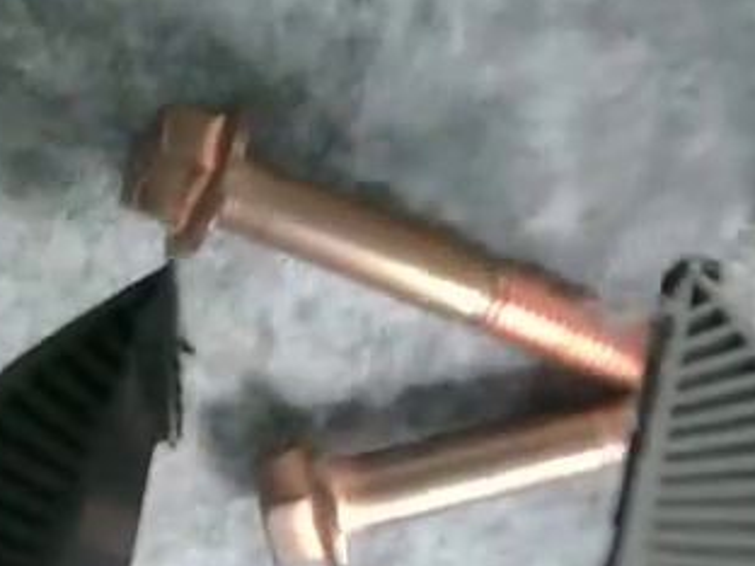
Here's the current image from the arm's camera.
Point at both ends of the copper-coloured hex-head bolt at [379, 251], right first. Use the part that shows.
[649, 357] and [132, 154]
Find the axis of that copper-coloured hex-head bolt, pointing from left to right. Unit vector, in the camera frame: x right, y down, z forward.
[0.87, 0.33, 0.37]
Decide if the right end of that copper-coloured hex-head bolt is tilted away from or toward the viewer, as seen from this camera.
Away
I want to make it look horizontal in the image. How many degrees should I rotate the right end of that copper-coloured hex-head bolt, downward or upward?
Turn it 21 degrees up
